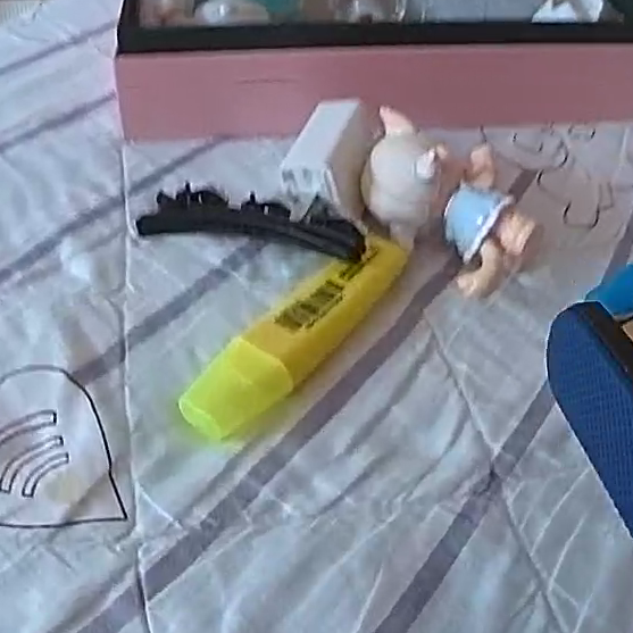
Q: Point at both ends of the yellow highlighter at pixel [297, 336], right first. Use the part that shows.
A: [398, 242] and [192, 426]
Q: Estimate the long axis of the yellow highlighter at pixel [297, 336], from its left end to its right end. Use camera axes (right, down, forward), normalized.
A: [0.62, -0.56, 0.55]
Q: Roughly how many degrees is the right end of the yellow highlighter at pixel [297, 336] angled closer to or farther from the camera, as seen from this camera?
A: farther from the camera by 32 deg
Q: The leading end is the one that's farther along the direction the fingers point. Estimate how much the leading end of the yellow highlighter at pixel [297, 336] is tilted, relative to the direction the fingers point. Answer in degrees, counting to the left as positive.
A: -44
